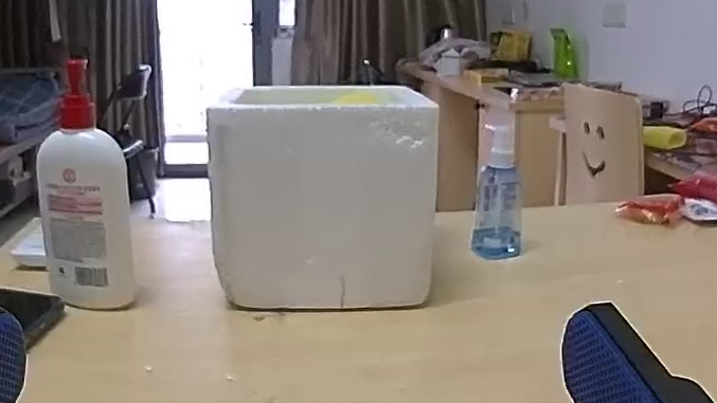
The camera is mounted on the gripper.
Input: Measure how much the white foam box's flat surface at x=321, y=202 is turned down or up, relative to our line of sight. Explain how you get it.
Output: Normal (right, down, forward): x=0.08, y=0.27, z=-0.96
Result: Down by 16 degrees.
